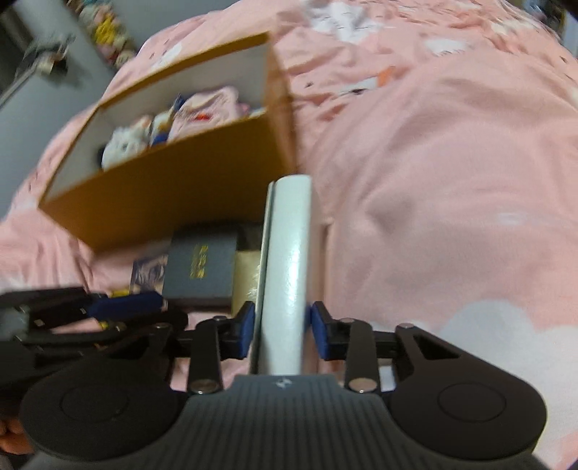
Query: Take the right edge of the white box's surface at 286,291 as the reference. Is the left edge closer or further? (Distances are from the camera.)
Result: further
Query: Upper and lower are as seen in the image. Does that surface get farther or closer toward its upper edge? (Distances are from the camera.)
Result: farther
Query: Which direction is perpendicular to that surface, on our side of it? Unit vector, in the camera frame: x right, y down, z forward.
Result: [-0.17, -0.45, -0.88]
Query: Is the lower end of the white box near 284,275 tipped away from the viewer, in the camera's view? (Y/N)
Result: N
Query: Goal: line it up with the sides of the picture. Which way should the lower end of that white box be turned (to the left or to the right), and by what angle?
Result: turn it 5 deg right
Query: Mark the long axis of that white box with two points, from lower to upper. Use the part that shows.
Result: 274,376 and 293,174
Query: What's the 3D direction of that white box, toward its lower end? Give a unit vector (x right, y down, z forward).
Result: [-0.08, 0.89, -0.44]
